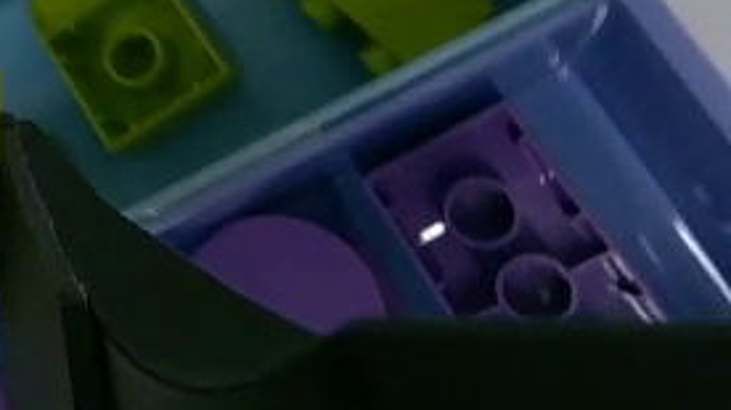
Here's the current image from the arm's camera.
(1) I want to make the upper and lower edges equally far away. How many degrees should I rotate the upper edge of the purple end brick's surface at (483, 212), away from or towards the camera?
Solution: Turn it 2° away from the camera.
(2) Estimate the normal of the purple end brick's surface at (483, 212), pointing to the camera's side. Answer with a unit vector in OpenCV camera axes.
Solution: [0.04, 0.04, -1.00]
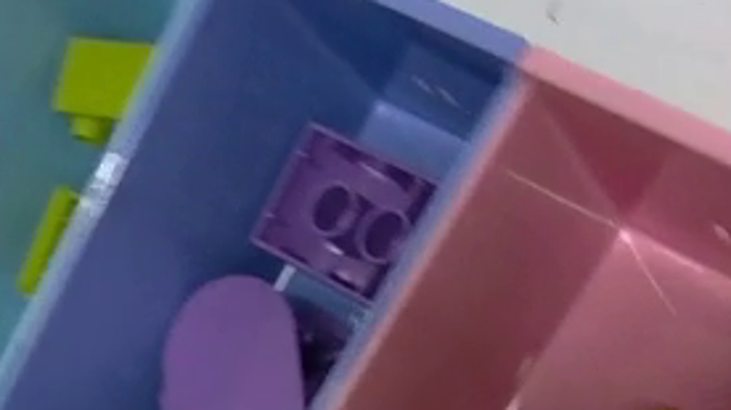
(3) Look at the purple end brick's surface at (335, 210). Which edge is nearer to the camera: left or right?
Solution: Right.
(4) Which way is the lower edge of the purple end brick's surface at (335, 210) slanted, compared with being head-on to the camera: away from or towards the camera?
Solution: Towards.
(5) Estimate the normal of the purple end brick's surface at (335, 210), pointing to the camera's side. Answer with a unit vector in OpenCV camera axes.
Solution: [-0.40, -0.34, -0.85]
